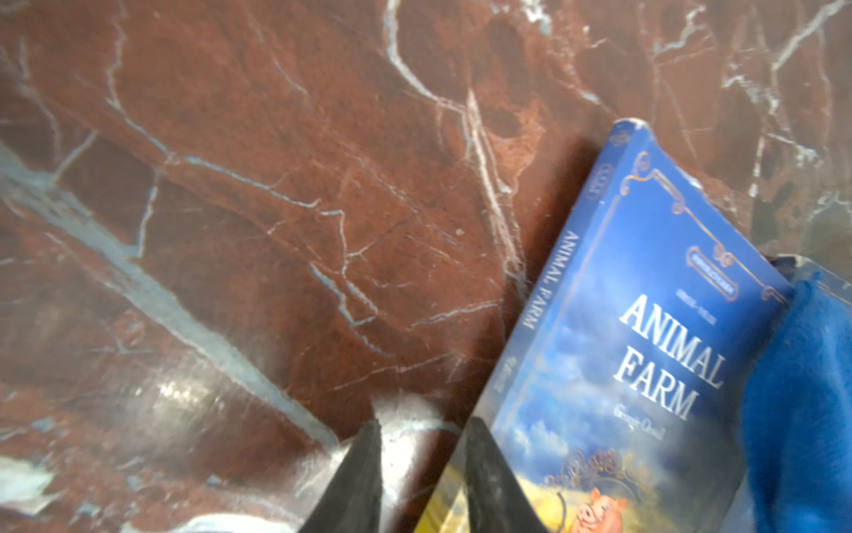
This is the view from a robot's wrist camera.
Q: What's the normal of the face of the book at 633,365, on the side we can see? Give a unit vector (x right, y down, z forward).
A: x=0.30, y=0.12, z=-0.94
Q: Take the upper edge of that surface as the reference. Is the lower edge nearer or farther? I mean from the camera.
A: farther
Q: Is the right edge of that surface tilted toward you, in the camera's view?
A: no
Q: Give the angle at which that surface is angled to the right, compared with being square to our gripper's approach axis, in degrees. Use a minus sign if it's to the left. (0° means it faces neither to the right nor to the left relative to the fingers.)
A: 18
